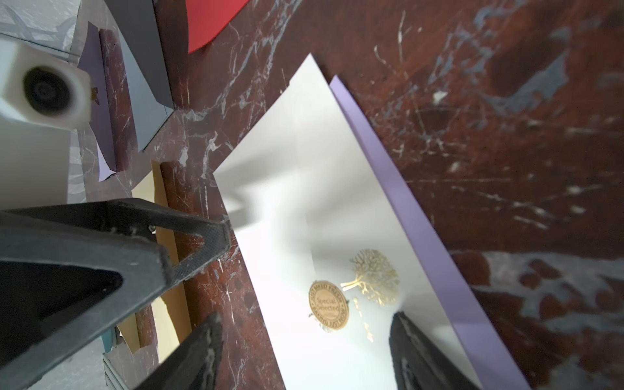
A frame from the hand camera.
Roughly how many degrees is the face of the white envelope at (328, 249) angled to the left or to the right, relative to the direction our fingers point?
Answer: 40 deg to the left
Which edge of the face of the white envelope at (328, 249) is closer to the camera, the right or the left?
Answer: The right edge
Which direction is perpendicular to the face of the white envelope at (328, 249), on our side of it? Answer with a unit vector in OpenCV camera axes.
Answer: x=-0.60, y=0.08, z=-0.80
